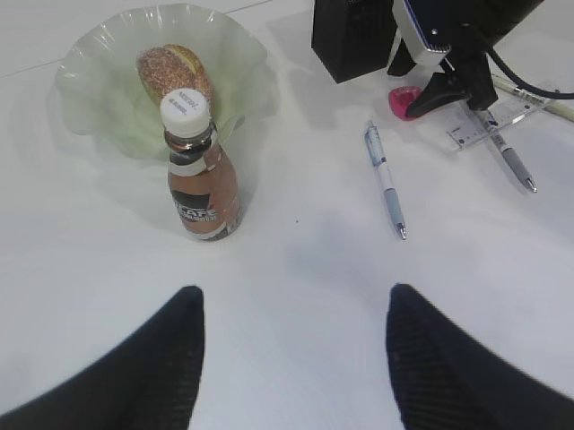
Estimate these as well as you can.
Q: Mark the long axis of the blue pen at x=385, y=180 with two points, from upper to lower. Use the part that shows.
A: x=366, y=121 and x=404, y=239
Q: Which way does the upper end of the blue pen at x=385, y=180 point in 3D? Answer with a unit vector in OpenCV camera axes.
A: x=-0.16, y=-0.87, z=0.47
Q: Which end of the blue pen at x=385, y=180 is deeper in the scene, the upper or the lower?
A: Upper.
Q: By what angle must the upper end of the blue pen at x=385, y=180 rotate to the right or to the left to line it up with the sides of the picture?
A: Turn it right by 18°.
